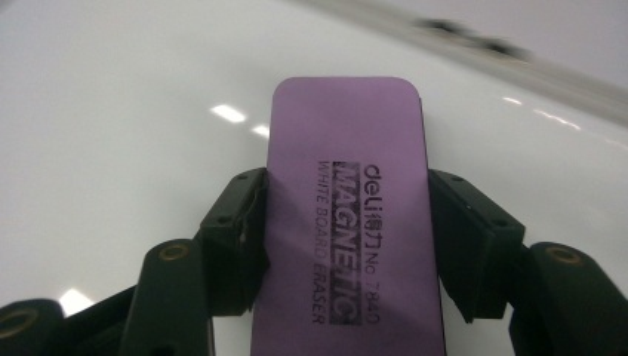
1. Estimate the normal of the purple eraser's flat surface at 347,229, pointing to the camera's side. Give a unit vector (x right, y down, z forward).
[-0.05, -0.30, -0.95]
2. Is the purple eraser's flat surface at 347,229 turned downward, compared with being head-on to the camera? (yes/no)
no
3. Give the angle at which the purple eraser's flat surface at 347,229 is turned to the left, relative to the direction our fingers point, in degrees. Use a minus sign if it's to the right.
4
